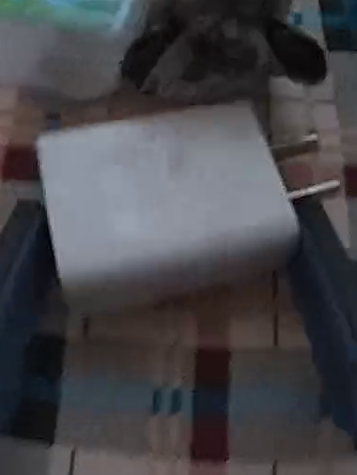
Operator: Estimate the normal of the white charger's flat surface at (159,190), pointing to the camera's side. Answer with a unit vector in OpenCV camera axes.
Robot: x=-0.02, y=-0.39, z=-0.92
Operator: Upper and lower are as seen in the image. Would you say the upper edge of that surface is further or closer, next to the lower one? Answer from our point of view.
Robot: Further.
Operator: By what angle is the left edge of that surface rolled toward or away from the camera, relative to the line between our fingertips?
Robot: Away from the camera by 3 degrees.
